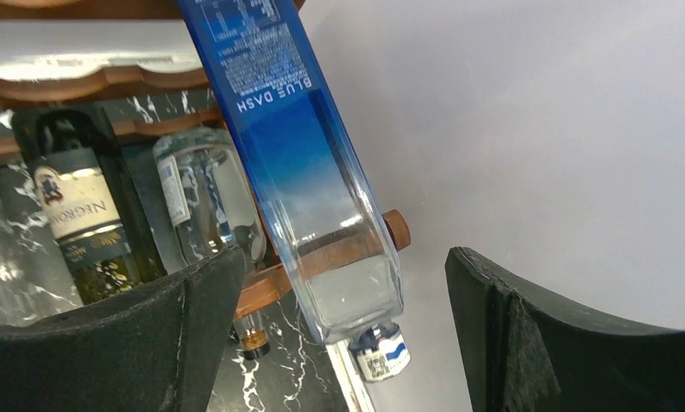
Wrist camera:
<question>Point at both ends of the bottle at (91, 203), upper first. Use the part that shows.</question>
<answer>(52, 106) and (126, 291)</answer>
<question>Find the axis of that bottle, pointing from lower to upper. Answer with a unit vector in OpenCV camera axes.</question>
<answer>x=-0.34, y=-0.94, z=-0.04</answer>
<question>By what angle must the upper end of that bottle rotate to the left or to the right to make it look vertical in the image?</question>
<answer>Turn it to the right by 22°.</answer>
